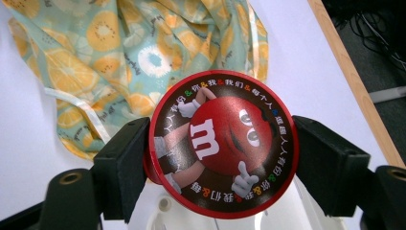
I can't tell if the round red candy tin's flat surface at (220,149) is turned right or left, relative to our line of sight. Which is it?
Right.
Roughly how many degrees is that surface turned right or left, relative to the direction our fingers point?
5° right.
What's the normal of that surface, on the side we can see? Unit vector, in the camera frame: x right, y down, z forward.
[0.09, -0.23, -0.97]
